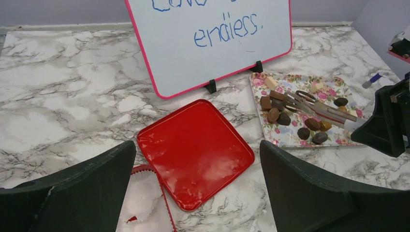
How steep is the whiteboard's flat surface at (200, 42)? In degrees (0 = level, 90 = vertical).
49°.
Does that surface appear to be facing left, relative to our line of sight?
No.
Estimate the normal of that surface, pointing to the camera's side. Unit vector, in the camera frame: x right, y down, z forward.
(0.48, 0.25, -0.84)
